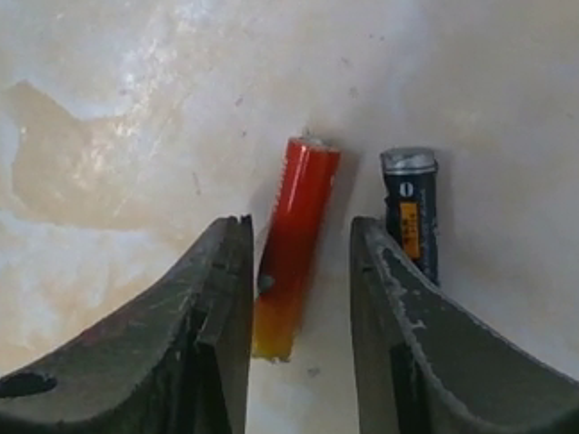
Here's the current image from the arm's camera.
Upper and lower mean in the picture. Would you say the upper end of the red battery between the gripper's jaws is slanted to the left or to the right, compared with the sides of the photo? To the right.
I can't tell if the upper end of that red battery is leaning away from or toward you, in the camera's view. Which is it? Toward me.
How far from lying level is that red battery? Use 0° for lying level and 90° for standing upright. 3 degrees.
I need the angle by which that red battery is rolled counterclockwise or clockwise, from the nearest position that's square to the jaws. Clockwise by 16 degrees.
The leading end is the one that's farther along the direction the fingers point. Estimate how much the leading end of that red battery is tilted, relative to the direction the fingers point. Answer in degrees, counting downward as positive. -51
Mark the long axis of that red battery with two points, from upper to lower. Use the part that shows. (316, 139) and (265, 360)
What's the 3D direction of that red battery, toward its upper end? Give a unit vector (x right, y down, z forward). (0.21, -0.93, -0.29)
